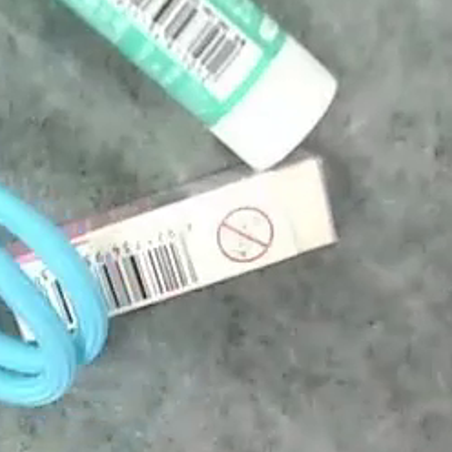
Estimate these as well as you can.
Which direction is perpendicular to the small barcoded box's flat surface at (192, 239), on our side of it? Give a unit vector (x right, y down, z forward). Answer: x=0.16, y=0.21, z=-0.96
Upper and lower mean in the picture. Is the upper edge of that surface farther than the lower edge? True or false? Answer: False
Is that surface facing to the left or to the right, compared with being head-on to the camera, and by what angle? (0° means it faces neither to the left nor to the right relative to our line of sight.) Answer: 7 degrees right
